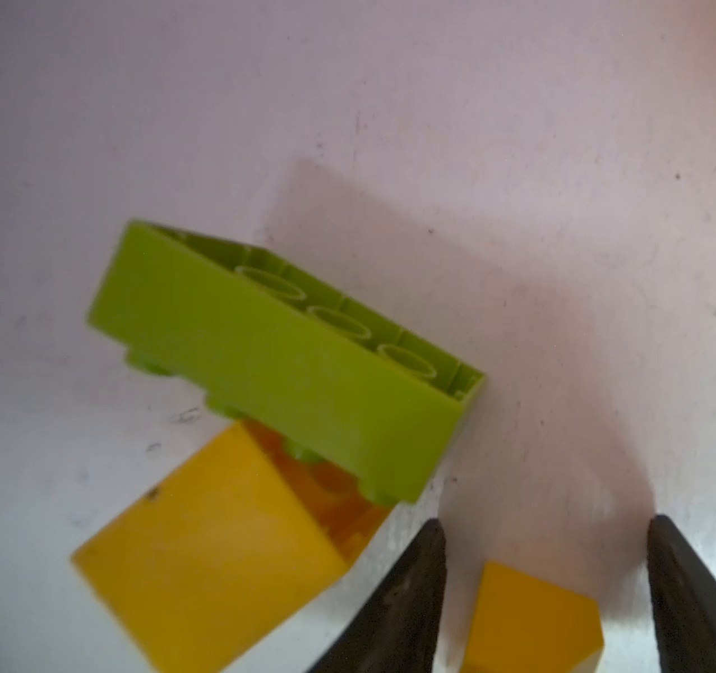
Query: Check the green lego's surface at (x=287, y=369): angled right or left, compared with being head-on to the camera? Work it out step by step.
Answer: Normal (right, down, forward): x=-0.44, y=0.09, z=-0.89
Result: left
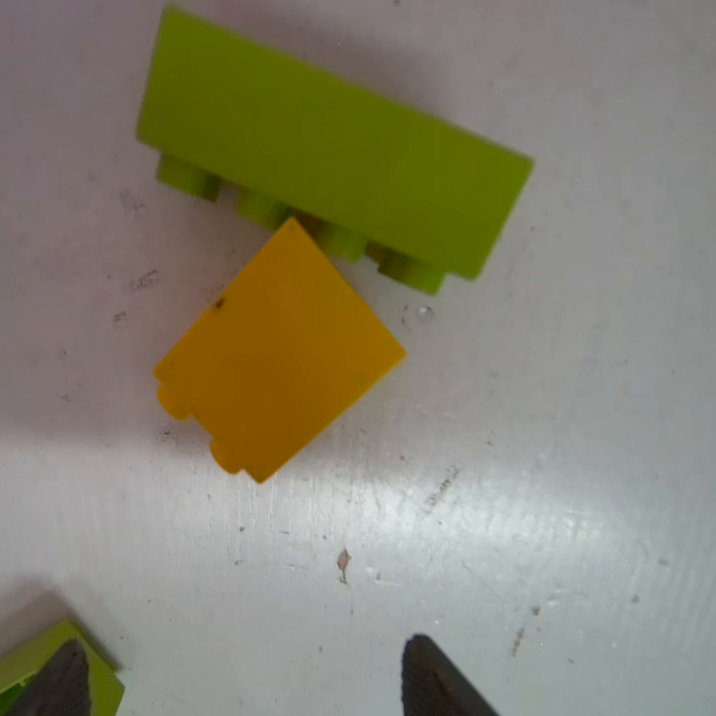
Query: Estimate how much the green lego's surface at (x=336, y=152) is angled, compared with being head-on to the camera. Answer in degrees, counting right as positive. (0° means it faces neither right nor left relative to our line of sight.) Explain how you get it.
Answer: Normal (right, down, forward): x=0.10, y=0.28, z=-0.96
Result: 3
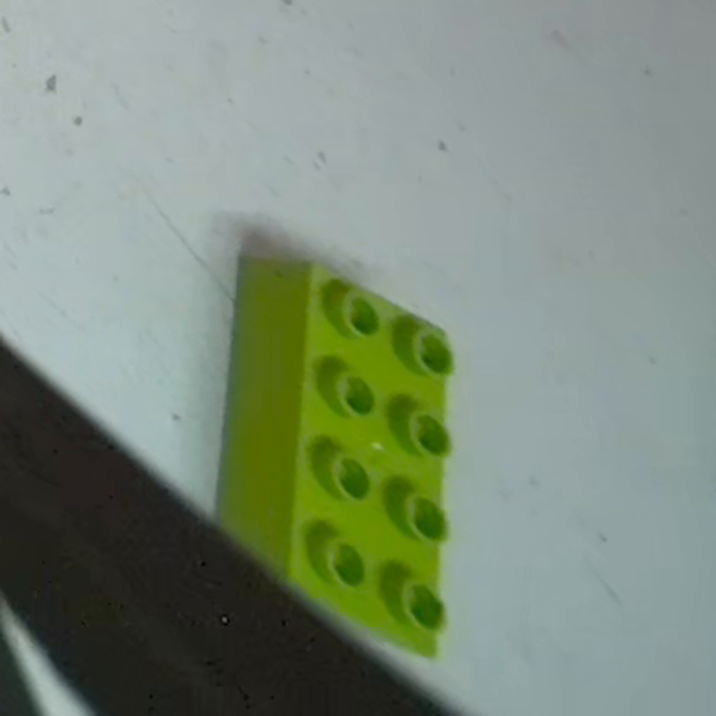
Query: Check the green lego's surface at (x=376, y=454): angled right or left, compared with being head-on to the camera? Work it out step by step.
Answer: Normal (right, down, forward): x=0.66, y=-0.03, z=-0.75
Result: right
